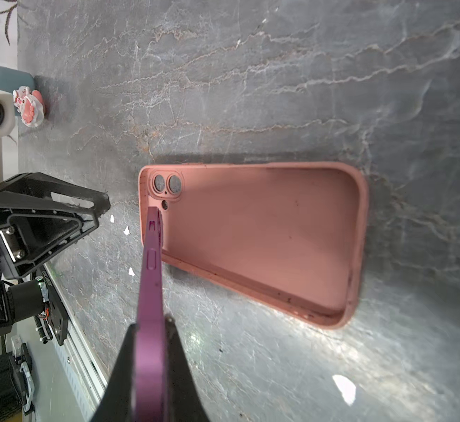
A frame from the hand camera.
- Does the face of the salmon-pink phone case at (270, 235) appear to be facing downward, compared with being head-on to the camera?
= Yes
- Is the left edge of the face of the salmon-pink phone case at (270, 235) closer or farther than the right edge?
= Farther
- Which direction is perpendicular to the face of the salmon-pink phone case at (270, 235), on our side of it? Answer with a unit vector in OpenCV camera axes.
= (-0.52, 0.11, -0.85)
